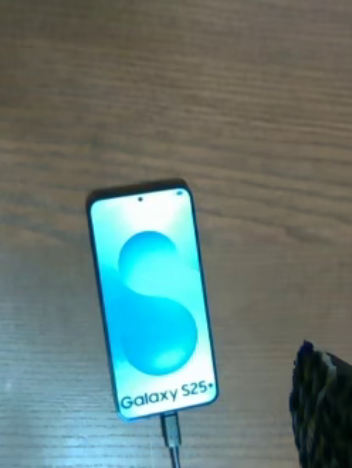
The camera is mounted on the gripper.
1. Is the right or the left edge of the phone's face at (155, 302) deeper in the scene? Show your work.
Normal (right, down, forward): [0.30, 0.05, -0.95]
Result: right
